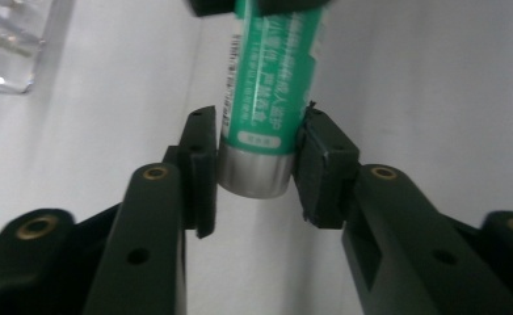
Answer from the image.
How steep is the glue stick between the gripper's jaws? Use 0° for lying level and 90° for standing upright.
25 degrees
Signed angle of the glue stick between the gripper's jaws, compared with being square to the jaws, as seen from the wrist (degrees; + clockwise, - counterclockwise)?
7
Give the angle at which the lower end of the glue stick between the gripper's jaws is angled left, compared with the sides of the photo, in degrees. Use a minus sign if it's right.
9
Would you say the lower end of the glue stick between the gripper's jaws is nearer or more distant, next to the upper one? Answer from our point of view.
More distant
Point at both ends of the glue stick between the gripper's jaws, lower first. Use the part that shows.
<250, 197> and <281, 3>
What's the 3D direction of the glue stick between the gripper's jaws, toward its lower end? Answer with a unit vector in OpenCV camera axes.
(-0.15, 0.94, 0.32)
